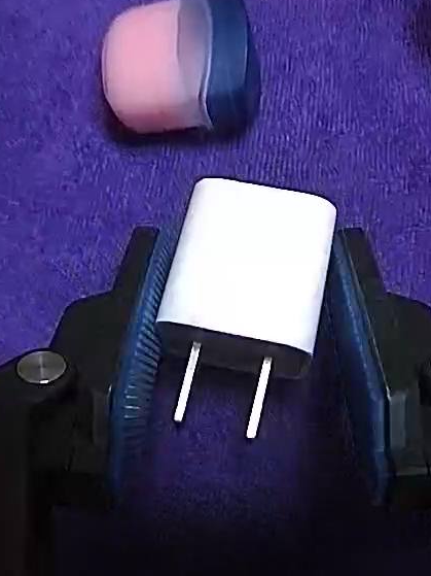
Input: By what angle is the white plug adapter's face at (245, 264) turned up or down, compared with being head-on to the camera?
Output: up by 17 degrees
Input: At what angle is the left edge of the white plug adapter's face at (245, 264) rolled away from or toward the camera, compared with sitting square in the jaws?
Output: away by 1 degree
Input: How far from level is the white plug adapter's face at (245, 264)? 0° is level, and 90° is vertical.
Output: 3 degrees
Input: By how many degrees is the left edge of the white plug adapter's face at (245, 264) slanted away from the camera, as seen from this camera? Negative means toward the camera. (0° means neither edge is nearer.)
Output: 1
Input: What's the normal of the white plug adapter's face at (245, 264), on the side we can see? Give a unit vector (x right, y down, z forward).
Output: (-0.06, -0.26, -0.96)
